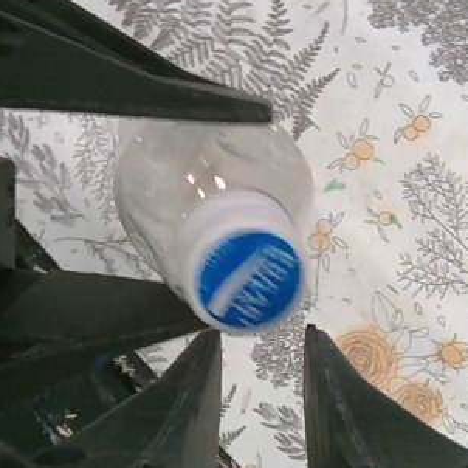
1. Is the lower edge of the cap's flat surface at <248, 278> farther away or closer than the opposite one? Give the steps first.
Normal (right, down, forward): [0.11, 0.26, -0.96]
Result: farther away
